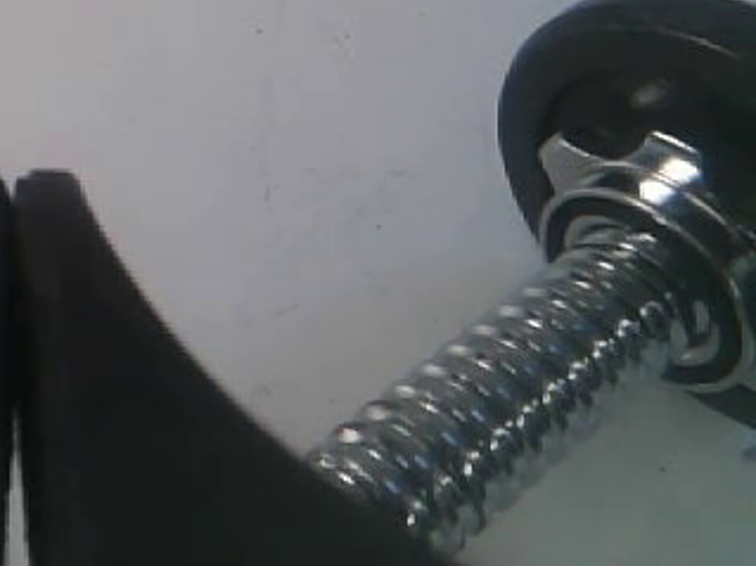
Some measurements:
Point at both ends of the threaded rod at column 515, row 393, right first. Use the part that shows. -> column 673, row 255 and column 362, row 528
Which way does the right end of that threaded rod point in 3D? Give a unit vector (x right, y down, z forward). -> [0.68, -0.54, 0.51]
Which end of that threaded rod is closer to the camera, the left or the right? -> The left end.
